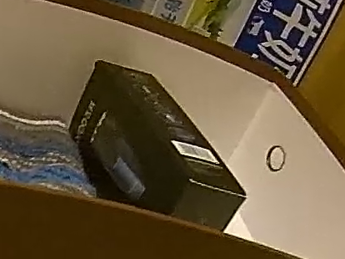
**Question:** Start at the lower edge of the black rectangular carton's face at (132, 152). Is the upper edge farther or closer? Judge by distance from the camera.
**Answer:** Farther

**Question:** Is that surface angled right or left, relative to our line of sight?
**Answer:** Left

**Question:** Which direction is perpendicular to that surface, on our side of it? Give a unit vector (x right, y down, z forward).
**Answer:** x=-0.75, y=-0.20, z=-0.63

